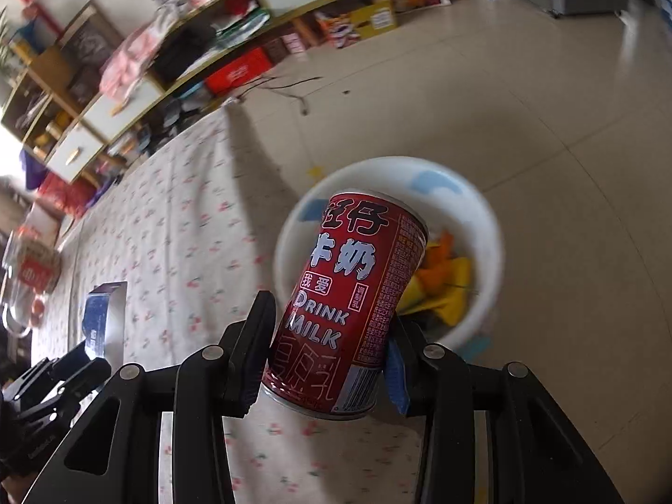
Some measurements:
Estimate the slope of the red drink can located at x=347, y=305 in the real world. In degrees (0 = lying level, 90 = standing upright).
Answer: 0°.
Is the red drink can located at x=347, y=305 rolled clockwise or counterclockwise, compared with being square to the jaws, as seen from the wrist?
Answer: Clockwise.
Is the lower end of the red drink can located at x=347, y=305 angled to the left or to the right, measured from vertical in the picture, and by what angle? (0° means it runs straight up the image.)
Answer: 19° to the left.
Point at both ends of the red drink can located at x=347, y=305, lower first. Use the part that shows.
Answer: x=307, y=414 and x=382, y=195
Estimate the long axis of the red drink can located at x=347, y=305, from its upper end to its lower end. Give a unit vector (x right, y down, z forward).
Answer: x=-0.32, y=0.91, z=-0.27
